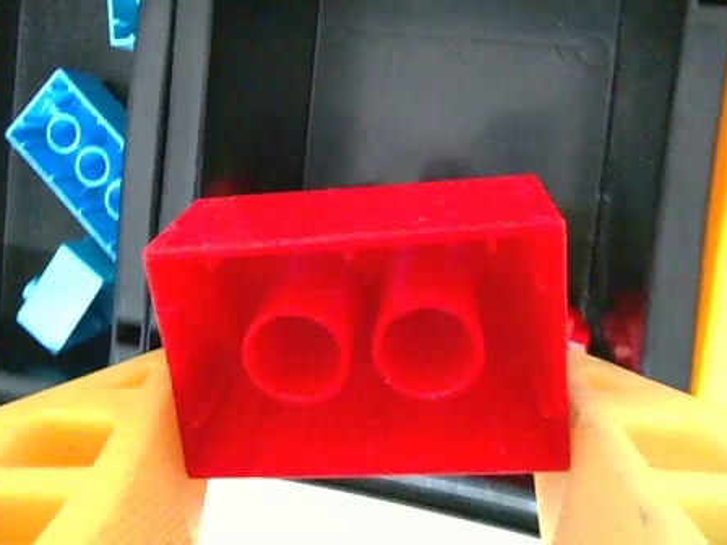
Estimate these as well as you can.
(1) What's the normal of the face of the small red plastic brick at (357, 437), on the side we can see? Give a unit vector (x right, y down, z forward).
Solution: x=-0.08, y=0.34, z=-0.94
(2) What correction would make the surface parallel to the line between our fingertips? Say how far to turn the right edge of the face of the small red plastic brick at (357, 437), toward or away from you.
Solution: Turn it away from me by 4 deg.
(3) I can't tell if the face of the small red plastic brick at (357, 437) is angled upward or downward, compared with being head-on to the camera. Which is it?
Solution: Down.
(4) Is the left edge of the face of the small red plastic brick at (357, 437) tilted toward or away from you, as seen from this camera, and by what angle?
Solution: Away by 6 deg.
